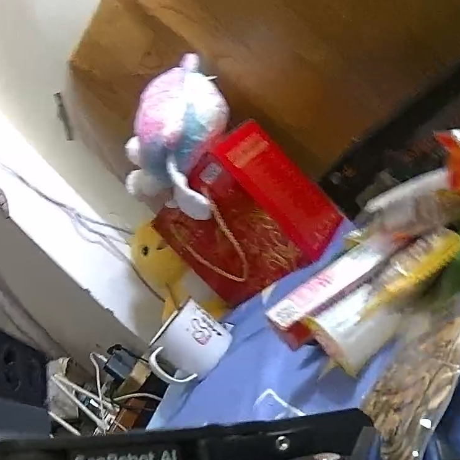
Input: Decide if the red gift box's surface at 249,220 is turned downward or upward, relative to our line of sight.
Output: downward
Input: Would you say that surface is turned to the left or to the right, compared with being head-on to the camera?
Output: to the left
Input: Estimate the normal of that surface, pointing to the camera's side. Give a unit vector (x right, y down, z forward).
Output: [-0.52, 0.55, -0.65]
